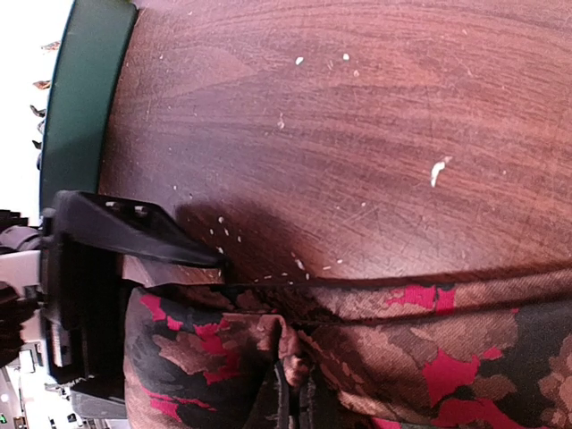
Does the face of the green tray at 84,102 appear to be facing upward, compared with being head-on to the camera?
No.
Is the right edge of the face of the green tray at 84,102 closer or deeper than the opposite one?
Deeper.
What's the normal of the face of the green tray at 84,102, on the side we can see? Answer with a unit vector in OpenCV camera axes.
(0.70, 0.47, -0.54)
